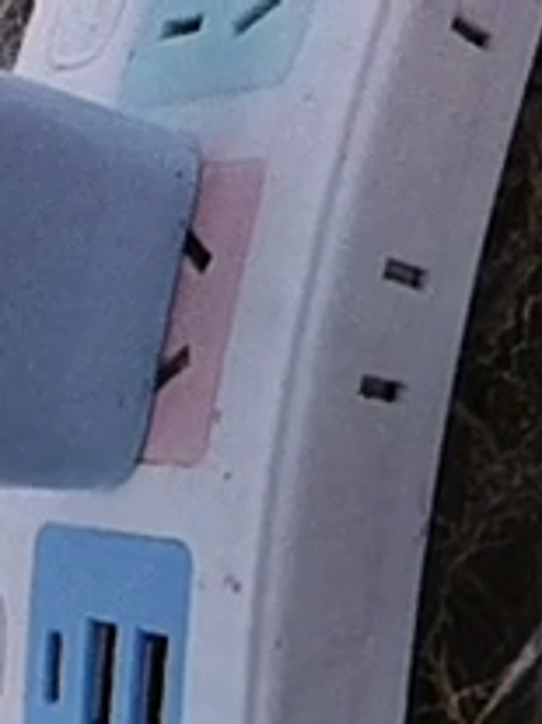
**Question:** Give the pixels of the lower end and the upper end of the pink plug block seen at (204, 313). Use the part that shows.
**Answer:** (178, 465) and (239, 162)

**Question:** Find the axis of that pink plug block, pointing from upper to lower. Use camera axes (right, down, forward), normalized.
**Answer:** [-0.15, 0.98, -0.09]

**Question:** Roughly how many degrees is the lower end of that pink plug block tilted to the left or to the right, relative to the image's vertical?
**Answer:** 11 degrees to the left

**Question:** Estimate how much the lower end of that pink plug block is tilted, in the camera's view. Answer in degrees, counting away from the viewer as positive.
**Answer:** -7

